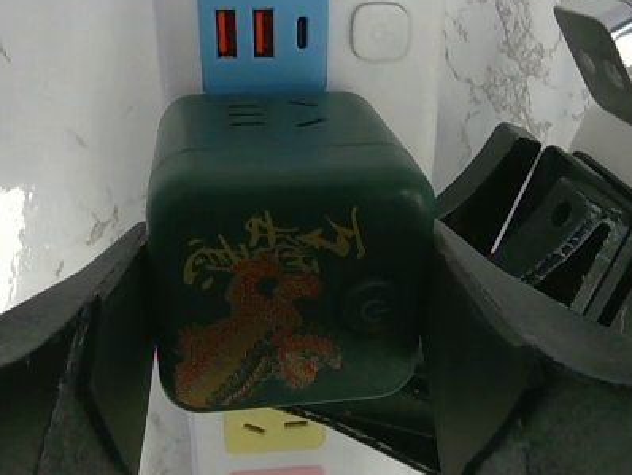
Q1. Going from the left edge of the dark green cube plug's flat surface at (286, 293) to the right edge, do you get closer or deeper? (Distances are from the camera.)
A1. deeper

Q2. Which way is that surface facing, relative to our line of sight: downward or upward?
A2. down

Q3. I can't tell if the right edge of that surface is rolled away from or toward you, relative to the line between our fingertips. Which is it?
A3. away

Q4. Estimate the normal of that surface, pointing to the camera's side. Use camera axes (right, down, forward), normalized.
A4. x=0.17, y=0.45, z=-0.88

